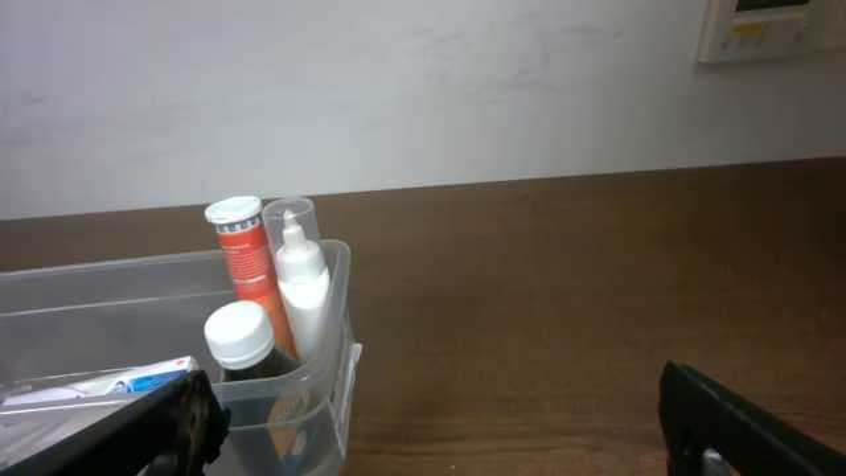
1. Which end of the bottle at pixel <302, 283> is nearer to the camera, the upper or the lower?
the upper end
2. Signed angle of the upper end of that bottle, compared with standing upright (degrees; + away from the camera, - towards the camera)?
22
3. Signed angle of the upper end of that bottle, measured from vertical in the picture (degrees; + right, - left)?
-8
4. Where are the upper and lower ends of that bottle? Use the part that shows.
<292, 210> and <312, 358>
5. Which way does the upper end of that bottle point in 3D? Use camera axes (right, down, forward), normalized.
[-0.10, -0.99, -0.12]
